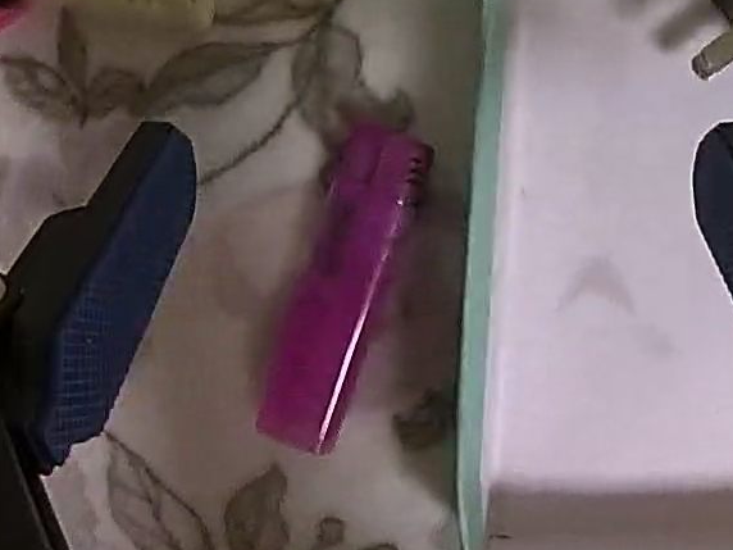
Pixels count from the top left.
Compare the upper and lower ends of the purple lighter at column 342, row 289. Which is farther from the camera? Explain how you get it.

Ends: upper column 394, row 129; lower column 290, row 446
Axis, lower to upper (right, down, forward): [0.30, -0.93, -0.19]
Result: Lower.

